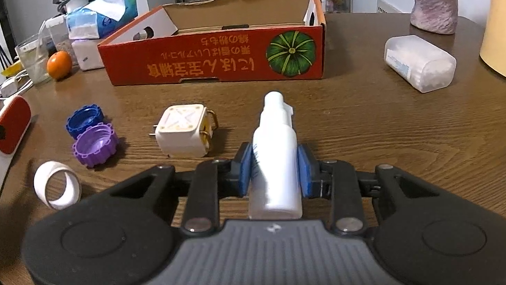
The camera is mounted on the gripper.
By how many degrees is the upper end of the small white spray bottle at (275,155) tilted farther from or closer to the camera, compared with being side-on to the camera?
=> 47° farther from the camera
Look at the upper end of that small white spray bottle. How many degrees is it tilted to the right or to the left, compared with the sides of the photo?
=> 1° to the right
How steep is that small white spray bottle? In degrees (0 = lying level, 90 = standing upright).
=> 1°
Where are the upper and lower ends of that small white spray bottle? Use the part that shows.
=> (276,91) and (274,219)
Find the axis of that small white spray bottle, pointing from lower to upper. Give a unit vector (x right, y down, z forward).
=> (0.08, -0.69, 0.72)
